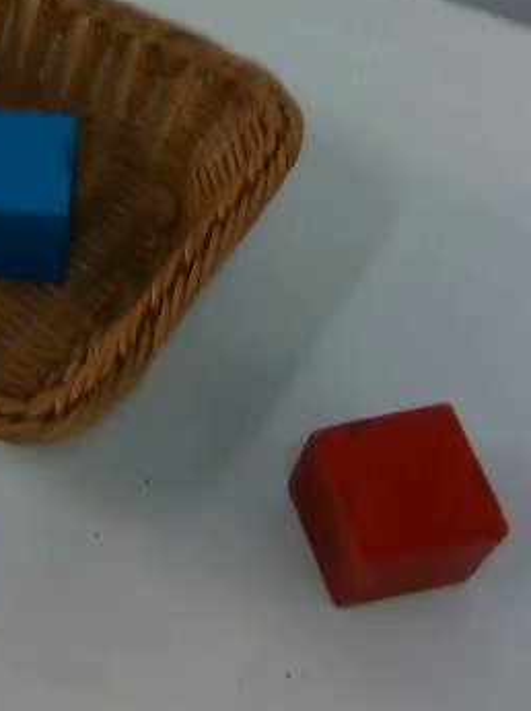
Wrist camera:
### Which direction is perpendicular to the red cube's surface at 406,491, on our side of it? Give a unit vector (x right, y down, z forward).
[0.16, -0.46, -0.87]

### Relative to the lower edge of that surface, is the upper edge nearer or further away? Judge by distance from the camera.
further away

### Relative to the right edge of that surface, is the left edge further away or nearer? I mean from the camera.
nearer

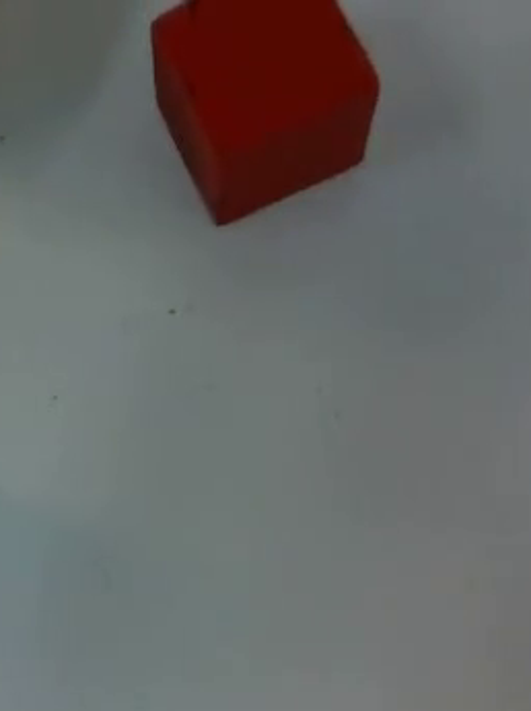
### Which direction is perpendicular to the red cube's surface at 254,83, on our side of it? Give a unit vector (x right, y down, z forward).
[0.05, -0.29, -0.96]

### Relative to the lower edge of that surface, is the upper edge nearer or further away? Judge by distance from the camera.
further away

